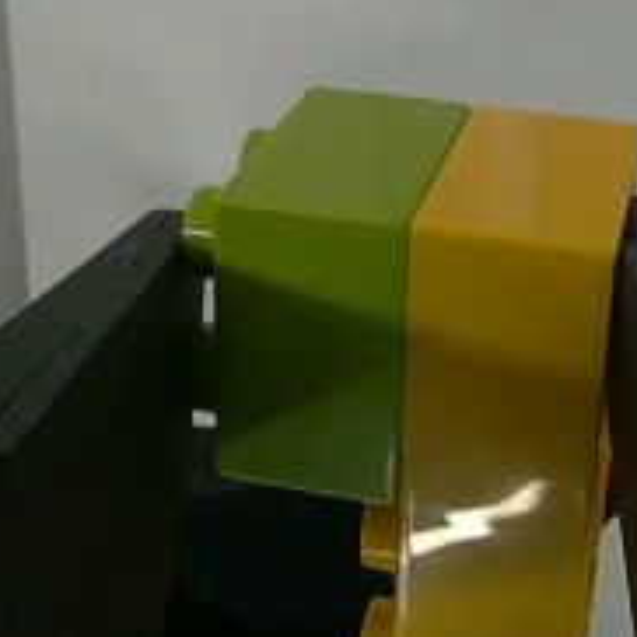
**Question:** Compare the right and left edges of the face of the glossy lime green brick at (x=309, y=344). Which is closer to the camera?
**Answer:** right

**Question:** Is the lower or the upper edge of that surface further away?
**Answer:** lower

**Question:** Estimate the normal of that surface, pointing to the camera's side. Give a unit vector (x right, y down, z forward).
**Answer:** [-0.28, 0.46, -0.85]

